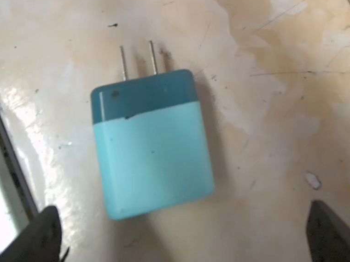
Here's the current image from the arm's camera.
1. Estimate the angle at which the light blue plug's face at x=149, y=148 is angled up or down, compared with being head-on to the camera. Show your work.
Normal (right, down, forward): (0.08, 0.02, -1.00)
Result: Down by 4 degrees
